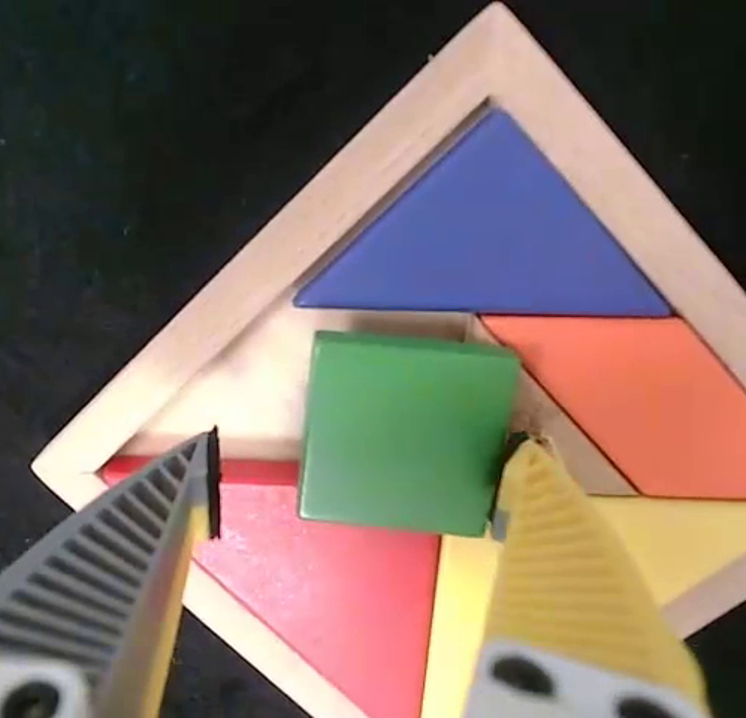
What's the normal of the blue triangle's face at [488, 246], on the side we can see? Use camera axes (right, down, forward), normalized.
(0.06, 0.34, -0.94)
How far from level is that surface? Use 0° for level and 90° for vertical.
3 deg.
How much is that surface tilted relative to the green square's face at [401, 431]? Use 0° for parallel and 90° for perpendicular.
2 deg.
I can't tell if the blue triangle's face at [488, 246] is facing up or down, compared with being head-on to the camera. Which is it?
Down.
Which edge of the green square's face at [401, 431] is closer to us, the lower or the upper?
Upper.
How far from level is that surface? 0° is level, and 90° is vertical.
0 deg.
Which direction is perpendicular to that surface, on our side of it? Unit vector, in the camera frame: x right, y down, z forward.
(0.08, 0.31, -0.95)
